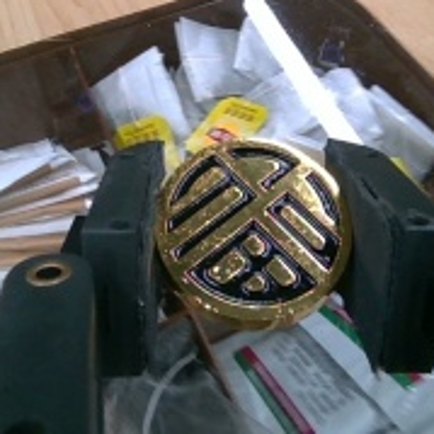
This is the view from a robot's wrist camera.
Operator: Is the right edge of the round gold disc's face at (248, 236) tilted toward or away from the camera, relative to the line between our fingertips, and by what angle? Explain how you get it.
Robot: Normal (right, down, forward): (0.00, -0.38, -0.93)
Line between the fingertips: (1.00, 0.00, 0.04)
Result: Toward the camera by 2°.
